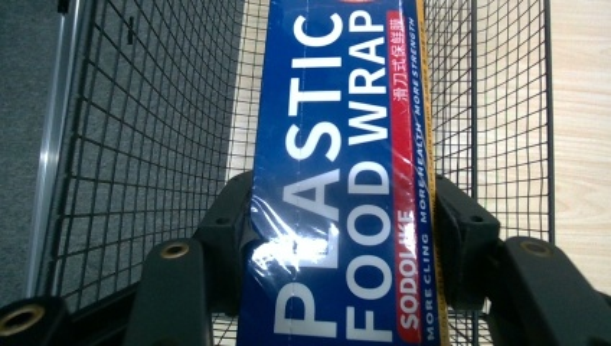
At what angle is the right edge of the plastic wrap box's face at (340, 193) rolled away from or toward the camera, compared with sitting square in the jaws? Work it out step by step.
Normal (right, down, forward): (-0.10, -0.30, -0.95)
Line between the fingertips: (1.00, 0.00, 0.00)
Result: toward by 6 deg
